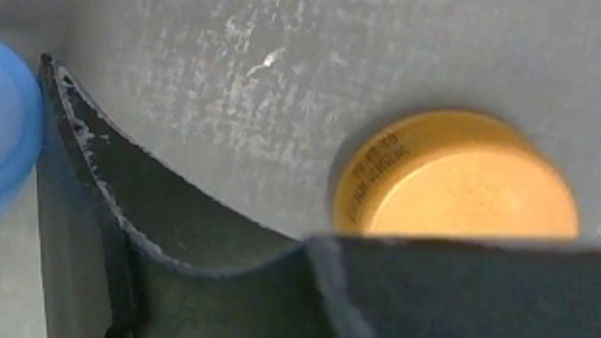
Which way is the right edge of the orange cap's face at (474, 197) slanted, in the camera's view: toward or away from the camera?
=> Away
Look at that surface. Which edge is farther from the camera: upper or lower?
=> Lower
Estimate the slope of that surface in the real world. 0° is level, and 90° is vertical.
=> 4°
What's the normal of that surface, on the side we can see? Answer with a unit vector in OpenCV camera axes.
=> (0.26, 0.41, -0.87)
